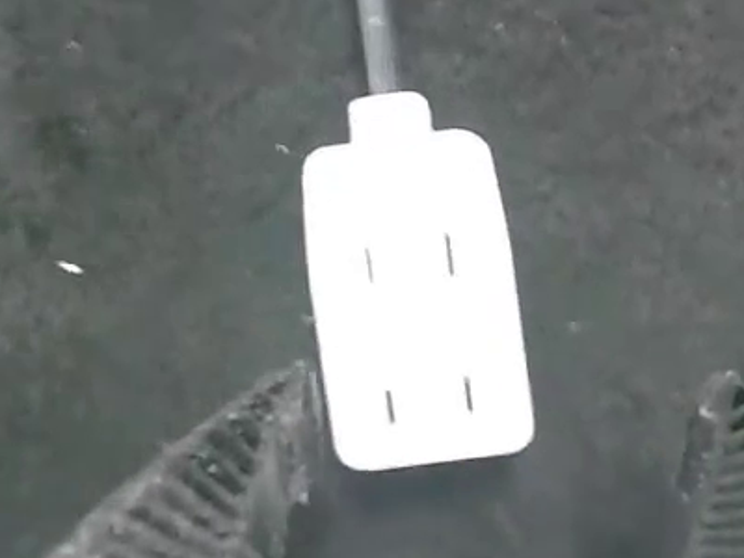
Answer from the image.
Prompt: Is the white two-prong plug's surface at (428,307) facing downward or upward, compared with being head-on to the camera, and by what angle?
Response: 0°

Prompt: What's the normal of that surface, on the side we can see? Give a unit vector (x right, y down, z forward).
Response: (-0.04, -0.04, -1.00)

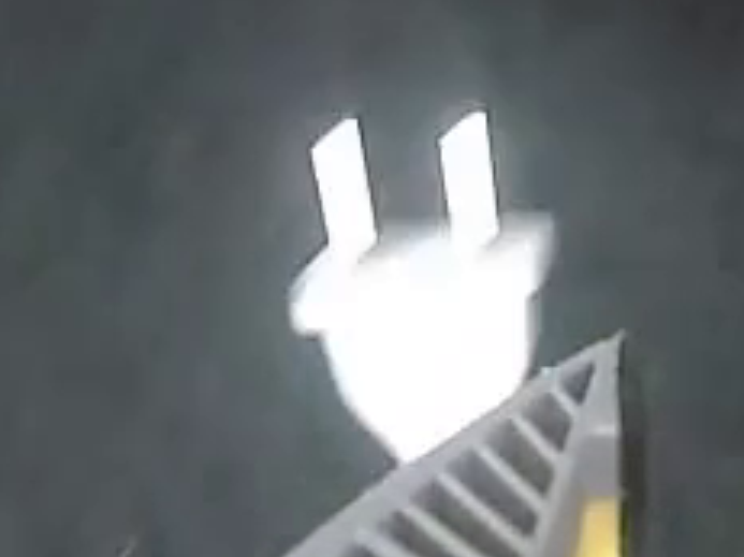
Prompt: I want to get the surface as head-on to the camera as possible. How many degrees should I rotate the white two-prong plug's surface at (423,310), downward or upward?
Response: Turn it 19° up

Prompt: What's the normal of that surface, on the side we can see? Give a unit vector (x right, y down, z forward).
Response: (-0.27, 0.30, -0.91)

